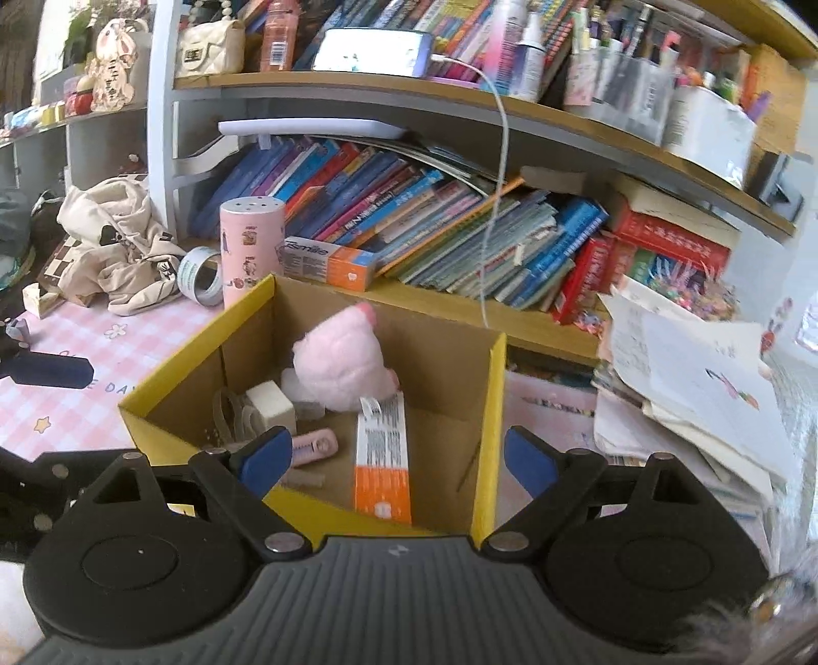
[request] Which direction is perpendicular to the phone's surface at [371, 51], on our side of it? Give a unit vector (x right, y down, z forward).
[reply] (-0.18, 0.24, -0.95)
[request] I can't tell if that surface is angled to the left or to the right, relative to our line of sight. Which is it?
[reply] left
